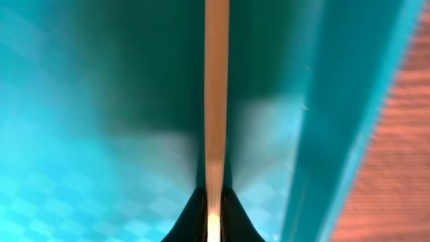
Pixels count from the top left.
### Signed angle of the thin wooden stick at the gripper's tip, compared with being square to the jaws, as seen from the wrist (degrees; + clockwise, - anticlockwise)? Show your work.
Ends: lower <212, 241>; upper <217, 0>
Axis, upper to lower (right, down, forward): (-0.02, 0.89, 0.45)
Fingers: (0.00, -0.42, 0.91)
Result: 1

